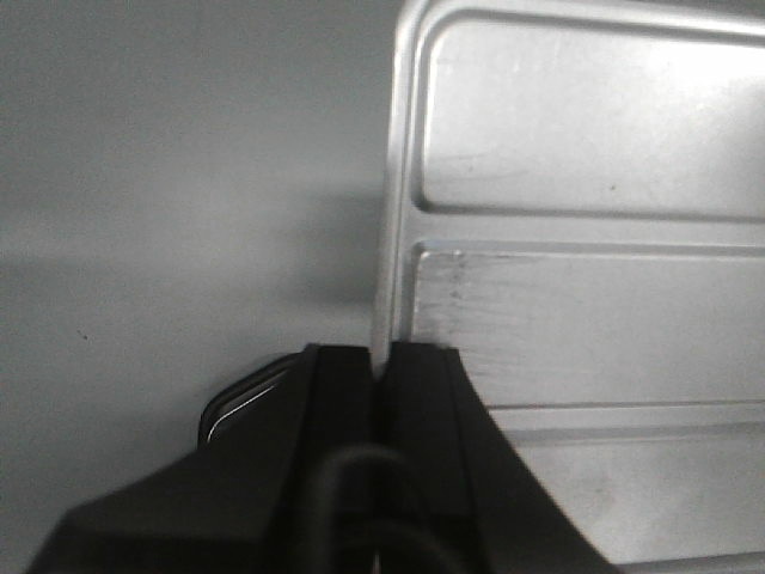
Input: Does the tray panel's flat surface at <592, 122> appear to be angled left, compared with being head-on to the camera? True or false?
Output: False
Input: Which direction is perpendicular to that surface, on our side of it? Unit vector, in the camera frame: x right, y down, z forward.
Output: (0.16, 0.25, -0.95)
